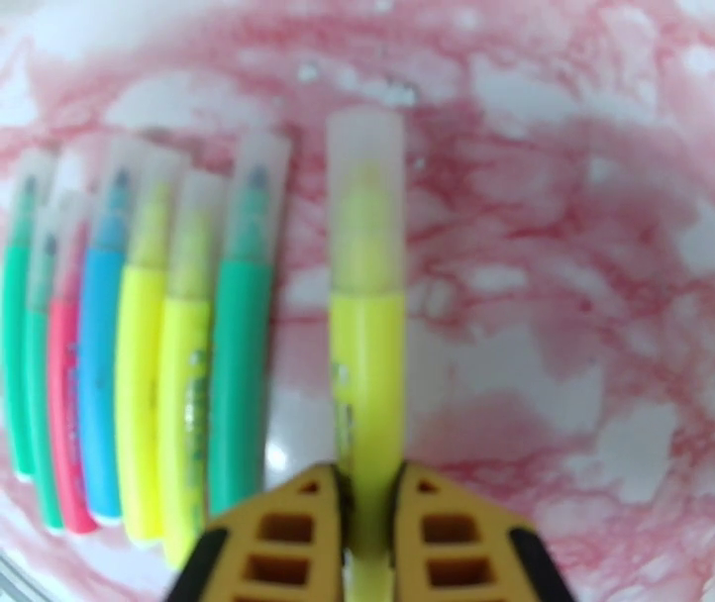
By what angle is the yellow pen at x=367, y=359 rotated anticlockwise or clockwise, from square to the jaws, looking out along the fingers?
0°
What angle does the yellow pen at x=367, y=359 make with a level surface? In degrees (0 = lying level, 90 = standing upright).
0°
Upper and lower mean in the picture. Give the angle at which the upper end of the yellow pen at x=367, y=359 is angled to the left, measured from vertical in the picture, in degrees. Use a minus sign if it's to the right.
1
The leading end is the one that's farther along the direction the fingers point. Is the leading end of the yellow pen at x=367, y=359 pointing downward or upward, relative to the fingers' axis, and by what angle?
63° up
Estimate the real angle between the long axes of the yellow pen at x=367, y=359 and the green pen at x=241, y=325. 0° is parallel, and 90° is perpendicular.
7°
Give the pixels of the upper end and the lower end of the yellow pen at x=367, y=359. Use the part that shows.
x=364, y=107 and x=371, y=601
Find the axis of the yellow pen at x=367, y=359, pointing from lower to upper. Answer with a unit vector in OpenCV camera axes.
x=-0.01, y=-1.00, z=-0.04
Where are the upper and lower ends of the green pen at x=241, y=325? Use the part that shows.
x=266, y=133 and x=237, y=516
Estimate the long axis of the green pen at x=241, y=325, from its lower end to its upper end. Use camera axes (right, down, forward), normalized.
x=0.09, y=-1.00, z=0.02
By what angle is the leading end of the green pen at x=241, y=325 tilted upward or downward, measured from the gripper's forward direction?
59° up
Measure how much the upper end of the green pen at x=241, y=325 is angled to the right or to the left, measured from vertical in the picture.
4° right
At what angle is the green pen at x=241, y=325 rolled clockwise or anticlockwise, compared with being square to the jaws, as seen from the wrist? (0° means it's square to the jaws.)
6° clockwise
